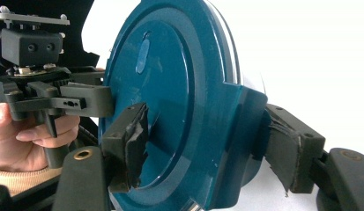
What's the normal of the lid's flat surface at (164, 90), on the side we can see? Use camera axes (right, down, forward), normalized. x=-0.75, y=-0.08, z=-0.66
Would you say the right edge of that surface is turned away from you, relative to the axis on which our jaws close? No
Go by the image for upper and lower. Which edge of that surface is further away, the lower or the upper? Upper
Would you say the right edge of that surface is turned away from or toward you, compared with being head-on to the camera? Toward
